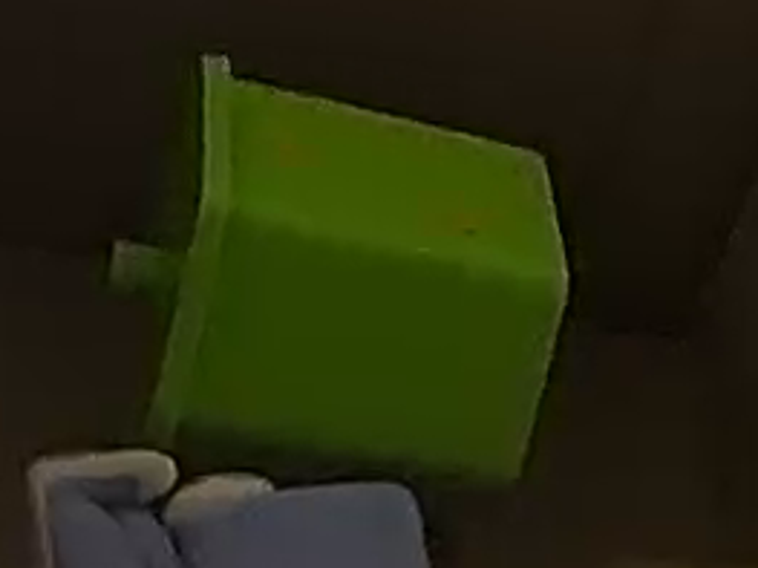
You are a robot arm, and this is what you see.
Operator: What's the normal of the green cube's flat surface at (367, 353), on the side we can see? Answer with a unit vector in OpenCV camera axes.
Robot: x=0.22, y=0.25, z=-0.94
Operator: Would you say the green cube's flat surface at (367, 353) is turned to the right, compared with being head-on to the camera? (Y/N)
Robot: Y
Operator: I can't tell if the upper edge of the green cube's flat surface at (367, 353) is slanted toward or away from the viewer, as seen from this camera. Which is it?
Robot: Toward the viewer
